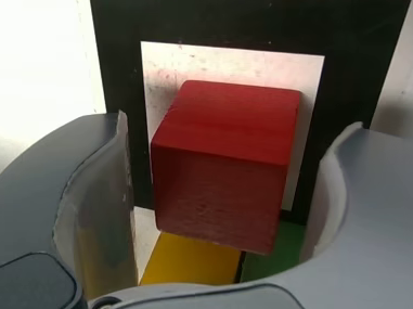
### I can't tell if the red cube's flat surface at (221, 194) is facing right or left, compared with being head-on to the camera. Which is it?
left

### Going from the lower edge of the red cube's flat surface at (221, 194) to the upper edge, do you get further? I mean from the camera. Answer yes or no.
no

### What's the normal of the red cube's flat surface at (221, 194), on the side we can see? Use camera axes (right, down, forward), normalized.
[-0.21, 0.51, -0.84]

